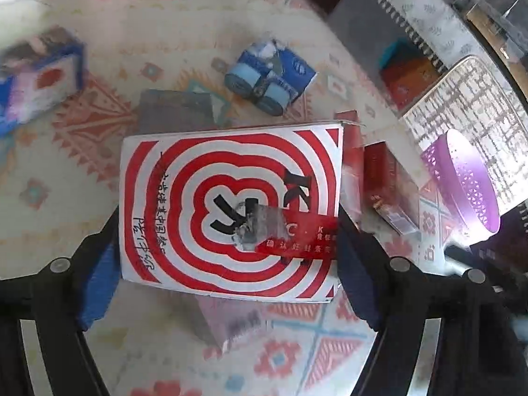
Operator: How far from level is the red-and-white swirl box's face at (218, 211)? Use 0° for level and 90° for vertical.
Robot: 31 degrees
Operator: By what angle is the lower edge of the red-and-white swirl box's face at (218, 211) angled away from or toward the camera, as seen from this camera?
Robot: away from the camera by 2 degrees
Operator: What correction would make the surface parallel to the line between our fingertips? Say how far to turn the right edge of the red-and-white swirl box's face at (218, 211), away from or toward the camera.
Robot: turn it away from the camera by 4 degrees
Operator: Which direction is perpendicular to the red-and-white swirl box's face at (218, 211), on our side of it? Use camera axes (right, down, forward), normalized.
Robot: [0.06, -0.01, -1.00]
